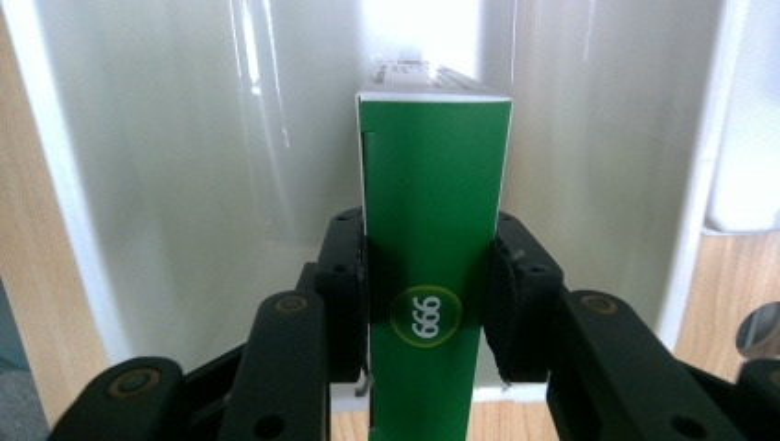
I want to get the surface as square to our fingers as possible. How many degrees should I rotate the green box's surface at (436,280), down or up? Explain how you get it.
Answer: Normal (right, down, forward): [0.03, 0.34, -0.94]
Fingers: [-0.01, -0.31, 0.95]
Result: Turn it 2° up.
